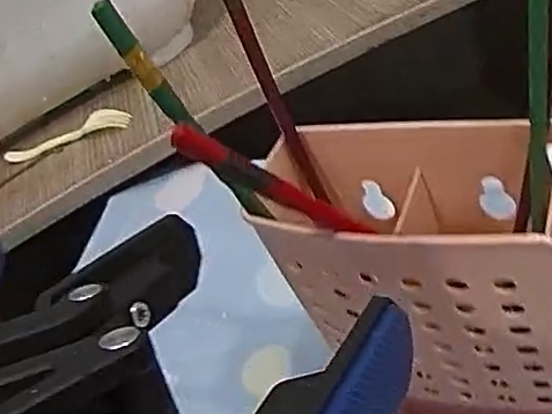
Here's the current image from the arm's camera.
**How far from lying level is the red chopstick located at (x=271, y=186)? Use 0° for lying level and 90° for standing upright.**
60°.

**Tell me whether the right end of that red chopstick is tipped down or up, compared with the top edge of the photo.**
Down.

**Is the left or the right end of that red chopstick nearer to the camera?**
The left end.

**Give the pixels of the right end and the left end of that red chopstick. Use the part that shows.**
(x=374, y=238) and (x=171, y=131)

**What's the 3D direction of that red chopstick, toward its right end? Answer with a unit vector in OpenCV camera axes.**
(0.80, 0.38, 0.48)

